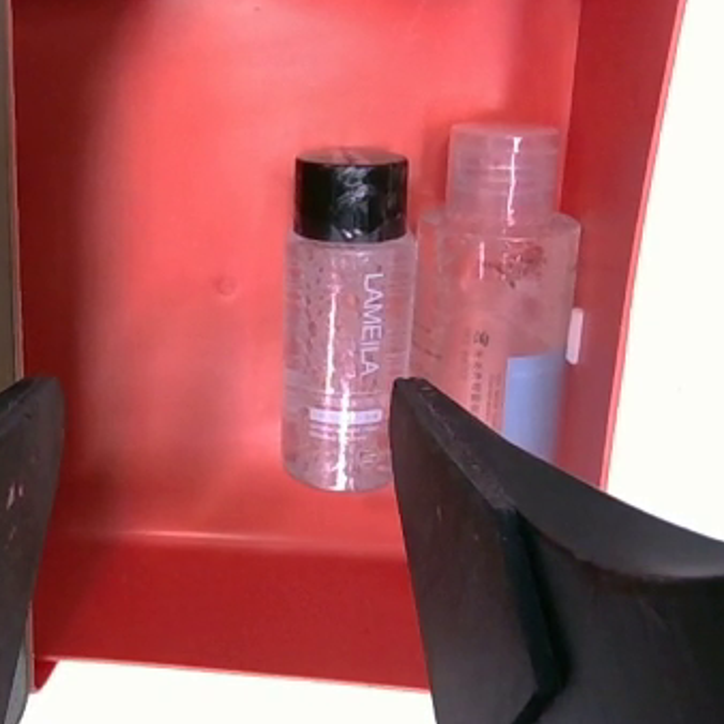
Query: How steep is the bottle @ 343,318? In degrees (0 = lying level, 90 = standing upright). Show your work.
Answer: Ends: upper 363,148; lower 324,489
Axis, lower to upper (right, down, forward): x=0.12, y=-0.94, z=-0.33
Up: x=-0.08, y=0.35, z=-0.93
Result: 2°
